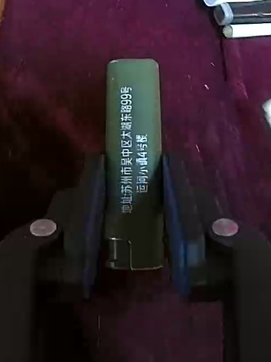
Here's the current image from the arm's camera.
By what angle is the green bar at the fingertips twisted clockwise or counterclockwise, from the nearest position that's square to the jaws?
2 deg counterclockwise.
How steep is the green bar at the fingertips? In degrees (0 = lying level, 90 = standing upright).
0 deg.
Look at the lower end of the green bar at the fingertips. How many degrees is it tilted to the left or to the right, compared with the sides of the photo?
1 deg to the right.
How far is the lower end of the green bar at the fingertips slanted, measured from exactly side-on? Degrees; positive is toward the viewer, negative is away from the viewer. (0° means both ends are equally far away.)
12
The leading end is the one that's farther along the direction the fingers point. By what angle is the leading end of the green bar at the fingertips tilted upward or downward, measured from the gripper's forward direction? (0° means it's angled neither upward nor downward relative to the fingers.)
48 deg upward.
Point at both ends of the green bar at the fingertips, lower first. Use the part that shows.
<135, 271> and <130, 58>
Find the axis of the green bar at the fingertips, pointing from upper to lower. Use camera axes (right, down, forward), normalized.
x=0.02, y=0.99, z=-0.14
